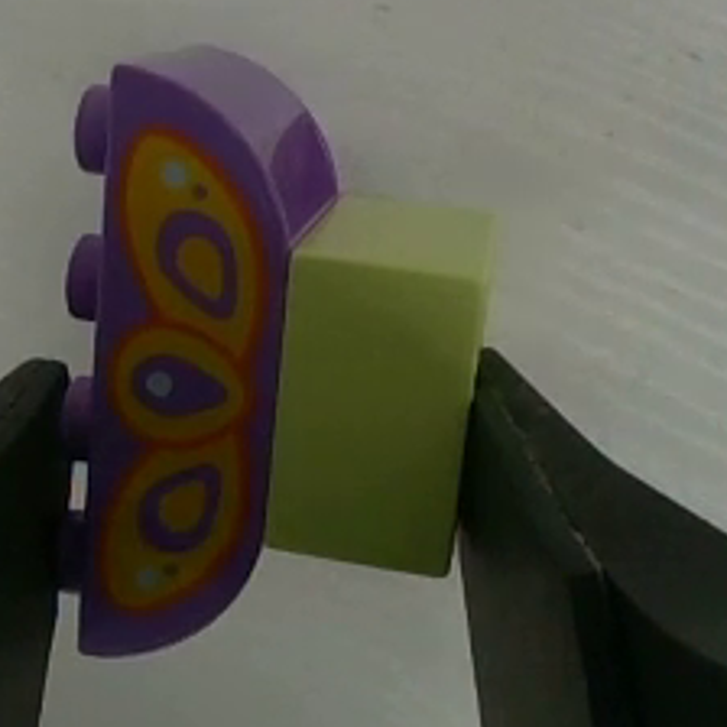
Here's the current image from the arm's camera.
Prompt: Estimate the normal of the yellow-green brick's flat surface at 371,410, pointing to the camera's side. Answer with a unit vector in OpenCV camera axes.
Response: x=-0.08, y=0.32, z=-0.94

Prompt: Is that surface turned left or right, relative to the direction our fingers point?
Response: Left.

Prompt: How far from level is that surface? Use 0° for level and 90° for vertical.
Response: 7 deg.

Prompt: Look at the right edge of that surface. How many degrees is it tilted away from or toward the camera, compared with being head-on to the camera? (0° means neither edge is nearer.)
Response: Toward by 5 deg.

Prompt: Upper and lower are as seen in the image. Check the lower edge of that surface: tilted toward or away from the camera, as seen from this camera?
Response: Away.

